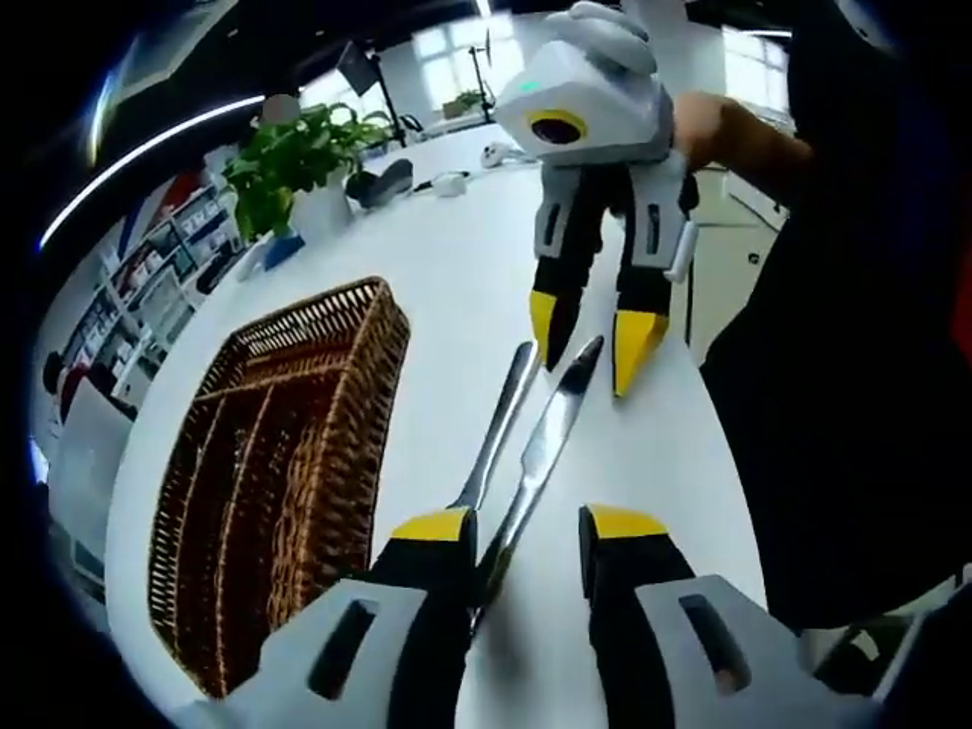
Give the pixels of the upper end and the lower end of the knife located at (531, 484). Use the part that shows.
(590, 332) and (463, 630)
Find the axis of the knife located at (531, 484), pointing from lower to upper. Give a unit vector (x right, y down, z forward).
x=0.44, y=-0.74, z=0.51
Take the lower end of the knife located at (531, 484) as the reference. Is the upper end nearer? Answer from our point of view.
no
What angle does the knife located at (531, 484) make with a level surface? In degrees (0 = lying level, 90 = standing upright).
0°
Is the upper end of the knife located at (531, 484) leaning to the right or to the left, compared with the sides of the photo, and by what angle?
to the right by 23°
